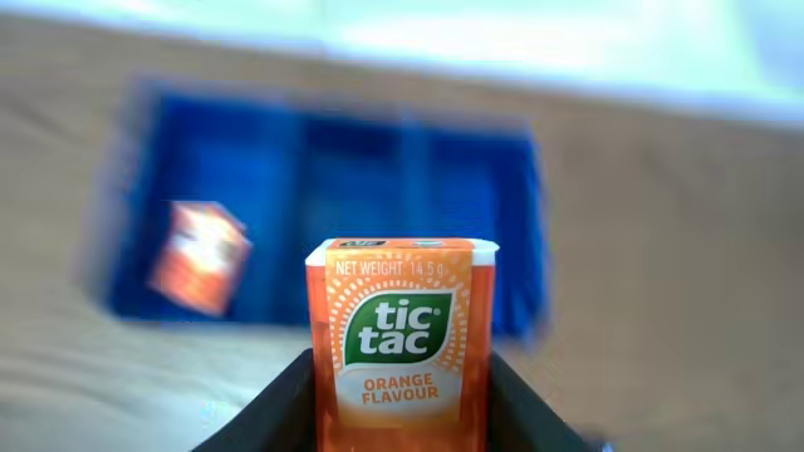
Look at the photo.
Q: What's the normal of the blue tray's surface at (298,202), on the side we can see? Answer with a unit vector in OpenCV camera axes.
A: (0.17, -0.28, -0.94)
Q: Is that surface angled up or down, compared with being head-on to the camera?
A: Up
